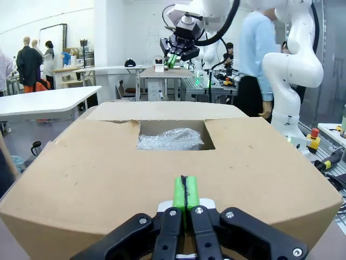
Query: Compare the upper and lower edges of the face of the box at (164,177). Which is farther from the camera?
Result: upper
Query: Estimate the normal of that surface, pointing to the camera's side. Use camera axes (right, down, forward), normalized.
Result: (0.01, -0.92, -0.38)
